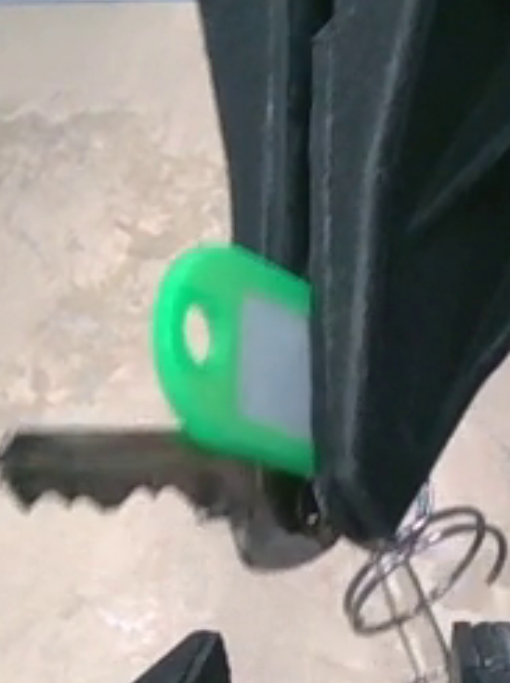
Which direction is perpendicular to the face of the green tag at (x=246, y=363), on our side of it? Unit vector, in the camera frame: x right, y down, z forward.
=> [0.79, -0.12, -0.60]
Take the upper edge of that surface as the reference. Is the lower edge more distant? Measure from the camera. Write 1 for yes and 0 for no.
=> 0
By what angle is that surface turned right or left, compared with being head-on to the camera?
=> right by 52 degrees
